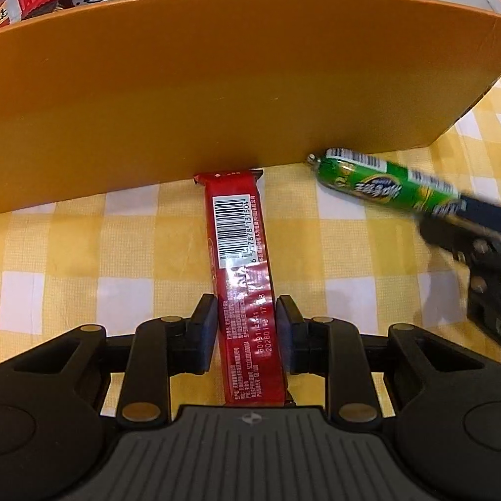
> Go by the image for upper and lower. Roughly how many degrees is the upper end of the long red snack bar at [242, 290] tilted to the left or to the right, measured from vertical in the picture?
Left by 7°
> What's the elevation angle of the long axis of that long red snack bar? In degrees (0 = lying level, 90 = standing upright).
7°
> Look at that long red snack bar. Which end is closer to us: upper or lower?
Lower
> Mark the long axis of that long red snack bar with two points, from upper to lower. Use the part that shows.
[228, 171] and [257, 407]
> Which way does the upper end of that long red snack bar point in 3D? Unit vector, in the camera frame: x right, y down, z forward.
(-0.12, -0.92, 0.36)
